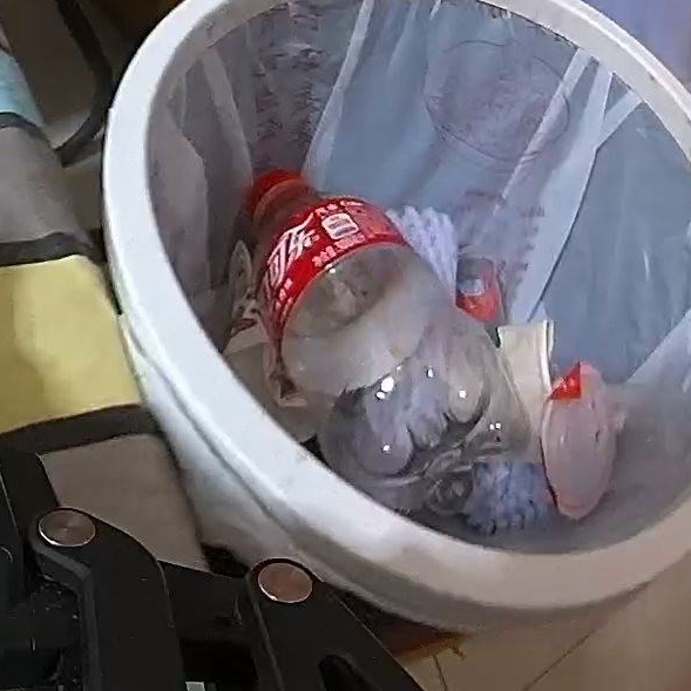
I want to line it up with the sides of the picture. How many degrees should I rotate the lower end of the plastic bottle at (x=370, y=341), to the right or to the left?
Turn it to the left by 27 degrees.
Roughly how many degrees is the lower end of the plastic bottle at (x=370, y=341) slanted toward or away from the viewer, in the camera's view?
Toward the viewer by 30 degrees.
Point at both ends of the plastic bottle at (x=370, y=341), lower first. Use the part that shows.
(x=450, y=521) and (x=270, y=168)
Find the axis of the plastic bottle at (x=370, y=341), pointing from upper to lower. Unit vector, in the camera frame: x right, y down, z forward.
(0.43, 0.77, -0.48)
